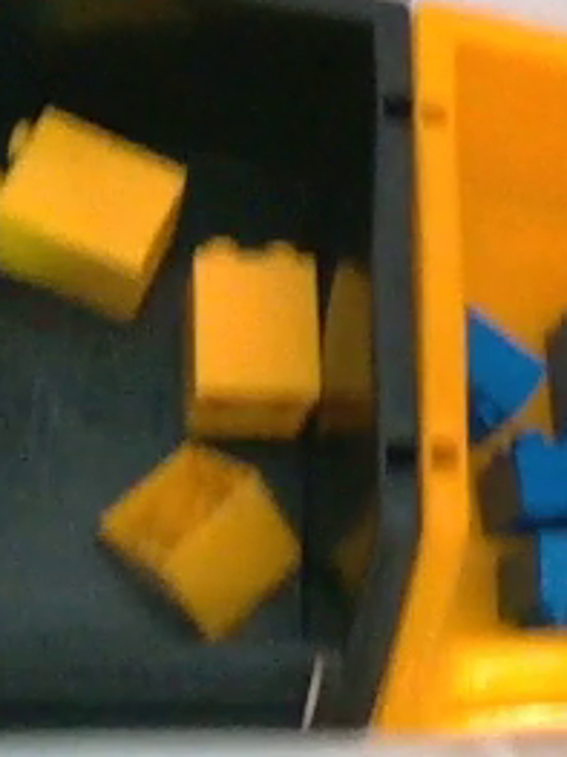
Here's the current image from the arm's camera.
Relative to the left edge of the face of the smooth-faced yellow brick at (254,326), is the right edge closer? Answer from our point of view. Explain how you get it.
Normal (right, down, forward): (0.18, -0.33, -0.93)
Result: No
